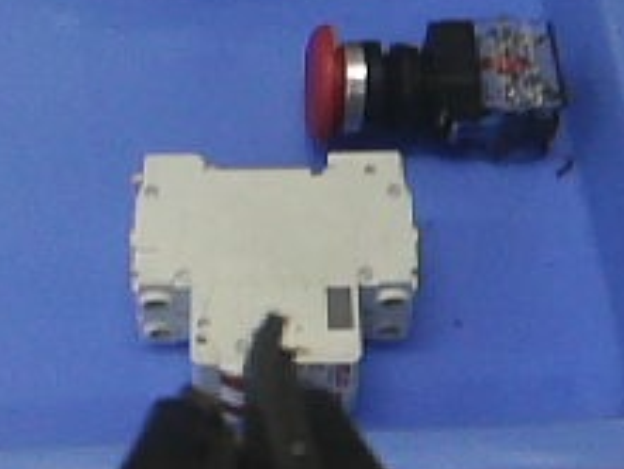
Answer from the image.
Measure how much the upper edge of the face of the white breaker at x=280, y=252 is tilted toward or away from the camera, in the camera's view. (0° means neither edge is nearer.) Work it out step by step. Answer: Normal (right, down, forward): x=0.03, y=-0.50, z=-0.86
Result: Away by 29°
